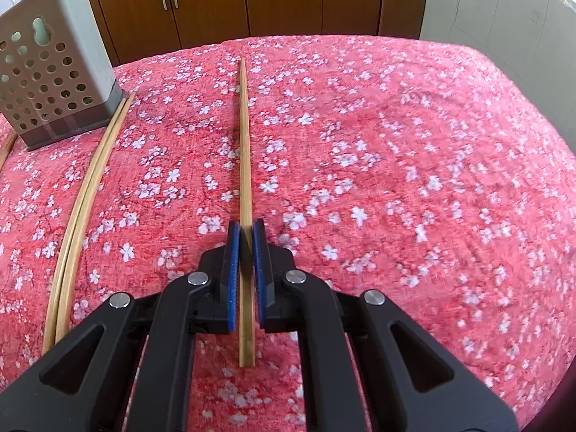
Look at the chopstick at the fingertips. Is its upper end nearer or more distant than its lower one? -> More distant.
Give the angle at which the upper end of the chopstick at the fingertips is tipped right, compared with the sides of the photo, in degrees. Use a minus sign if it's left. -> -1
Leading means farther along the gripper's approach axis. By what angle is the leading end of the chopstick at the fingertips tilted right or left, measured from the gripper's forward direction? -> 1 degree left.
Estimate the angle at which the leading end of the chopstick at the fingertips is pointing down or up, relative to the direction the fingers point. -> 34 degrees up.
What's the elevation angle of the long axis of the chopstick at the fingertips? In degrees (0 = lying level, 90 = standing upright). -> 0 degrees.
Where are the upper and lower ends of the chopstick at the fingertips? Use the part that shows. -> (244,57) and (247,367)
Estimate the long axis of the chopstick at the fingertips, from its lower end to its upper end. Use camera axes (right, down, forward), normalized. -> x=-0.11, y=-0.87, z=0.49
